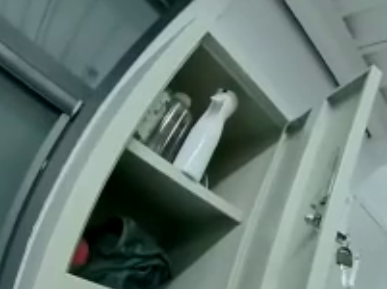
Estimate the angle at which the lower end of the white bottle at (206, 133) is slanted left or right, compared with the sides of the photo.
Left by 29°

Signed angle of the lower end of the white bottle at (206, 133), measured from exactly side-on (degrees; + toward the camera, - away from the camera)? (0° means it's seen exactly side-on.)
31

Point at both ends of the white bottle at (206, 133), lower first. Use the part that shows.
(185, 175) and (230, 91)

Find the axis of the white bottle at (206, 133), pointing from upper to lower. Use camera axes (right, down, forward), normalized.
(-0.42, 0.78, -0.47)

